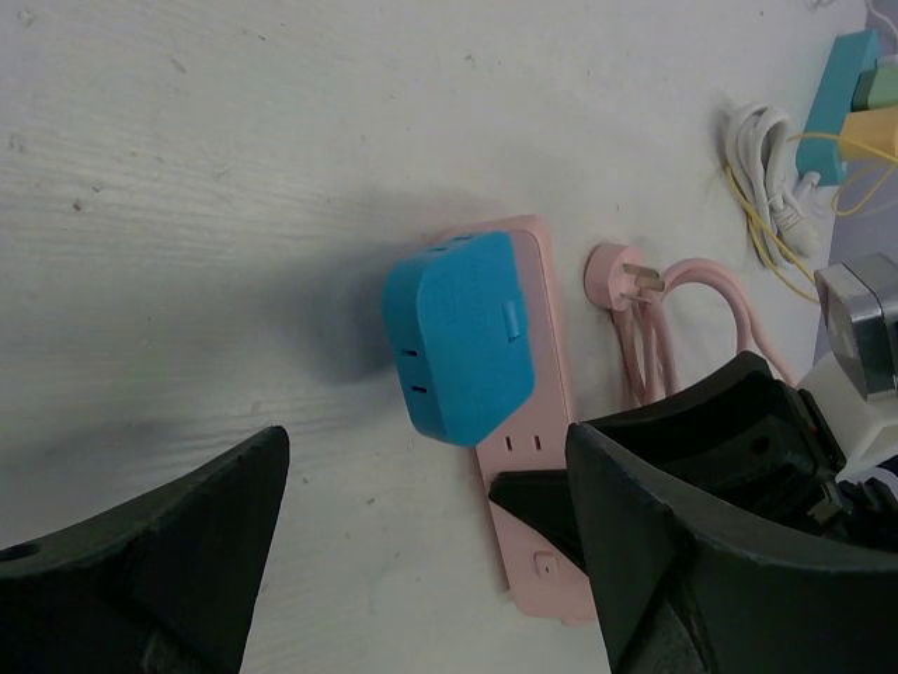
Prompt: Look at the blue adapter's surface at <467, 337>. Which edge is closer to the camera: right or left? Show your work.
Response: Normal (right, down, forward): x=0.73, y=0.05, z=-0.68
Result: left

